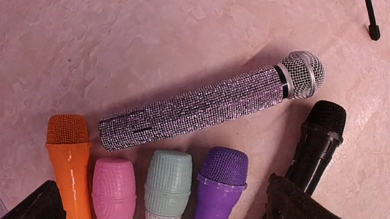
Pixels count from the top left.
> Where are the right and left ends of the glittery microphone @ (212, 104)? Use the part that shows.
(322, 64) and (100, 138)
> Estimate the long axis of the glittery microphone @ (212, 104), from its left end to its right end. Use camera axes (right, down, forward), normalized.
x=0.95, y=-0.30, z=0.02
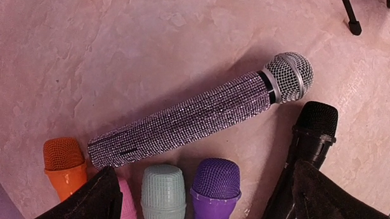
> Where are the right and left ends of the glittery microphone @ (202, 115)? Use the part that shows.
(309, 63) and (91, 159)
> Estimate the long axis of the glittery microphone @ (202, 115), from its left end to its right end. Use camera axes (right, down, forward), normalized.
x=0.91, y=-0.40, z=-0.05
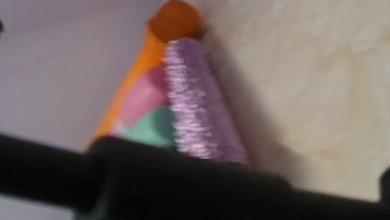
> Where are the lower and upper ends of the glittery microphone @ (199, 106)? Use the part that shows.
(224, 173) and (175, 40)
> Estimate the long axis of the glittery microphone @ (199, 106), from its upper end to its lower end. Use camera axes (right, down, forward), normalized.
x=0.18, y=0.52, z=-0.84
